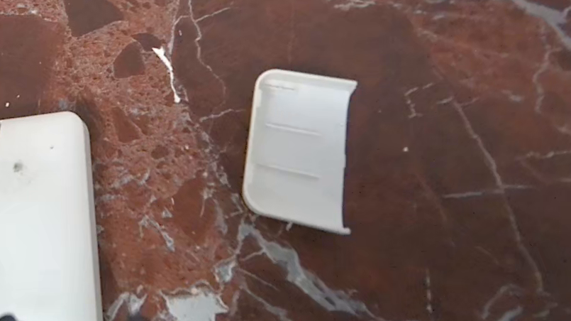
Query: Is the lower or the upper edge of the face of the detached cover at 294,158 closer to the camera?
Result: lower
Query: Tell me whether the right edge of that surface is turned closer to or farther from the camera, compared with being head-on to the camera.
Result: farther
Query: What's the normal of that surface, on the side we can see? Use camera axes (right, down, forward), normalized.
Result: (0.42, -0.18, -0.89)
